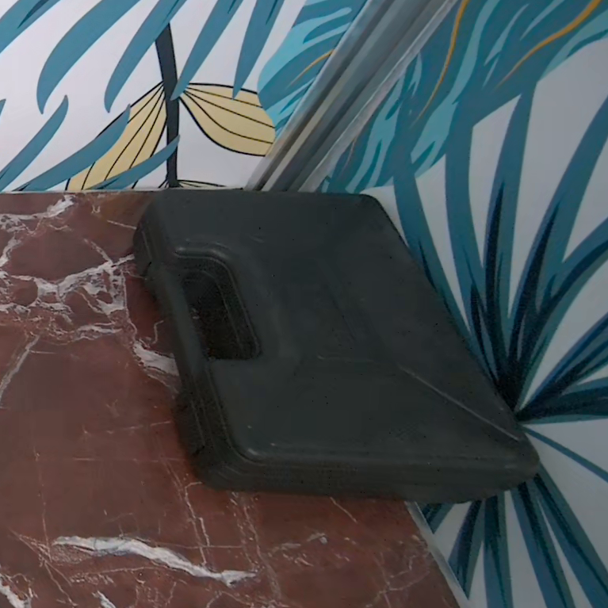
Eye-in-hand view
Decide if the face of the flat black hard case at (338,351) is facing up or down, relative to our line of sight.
up
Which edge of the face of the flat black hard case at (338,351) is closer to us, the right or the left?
left
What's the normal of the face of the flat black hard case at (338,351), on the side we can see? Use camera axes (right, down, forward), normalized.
[0.49, -0.58, -0.65]
